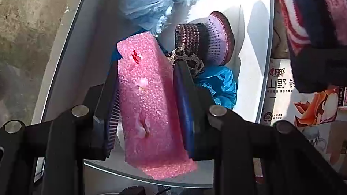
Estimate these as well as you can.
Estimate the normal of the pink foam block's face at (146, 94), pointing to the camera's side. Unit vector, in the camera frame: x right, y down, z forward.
x=-0.12, y=-0.48, z=-0.87
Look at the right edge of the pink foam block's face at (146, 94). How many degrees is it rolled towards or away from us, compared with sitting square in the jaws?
12 degrees towards us.
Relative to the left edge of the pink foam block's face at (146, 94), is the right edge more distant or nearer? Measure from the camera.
Nearer.
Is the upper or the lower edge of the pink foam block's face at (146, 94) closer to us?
The lower edge.
